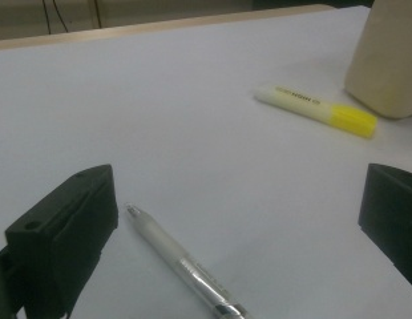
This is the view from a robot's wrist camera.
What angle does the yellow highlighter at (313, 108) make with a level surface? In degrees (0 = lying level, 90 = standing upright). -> 0 degrees
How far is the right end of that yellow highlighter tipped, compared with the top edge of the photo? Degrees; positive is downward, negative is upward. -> 17
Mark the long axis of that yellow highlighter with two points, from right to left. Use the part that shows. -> (376, 128) and (255, 90)
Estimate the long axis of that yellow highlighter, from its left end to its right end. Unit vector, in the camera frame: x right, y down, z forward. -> [0.88, 0.36, -0.31]
